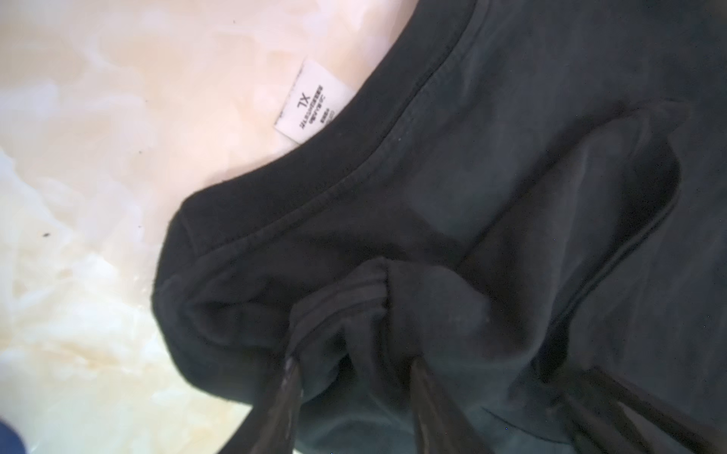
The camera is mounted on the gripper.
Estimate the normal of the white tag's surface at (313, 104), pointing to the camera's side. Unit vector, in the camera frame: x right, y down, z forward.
[0.22, 0.13, -0.97]
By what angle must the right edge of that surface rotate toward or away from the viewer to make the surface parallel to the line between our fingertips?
Turn it toward the viewer by 10°
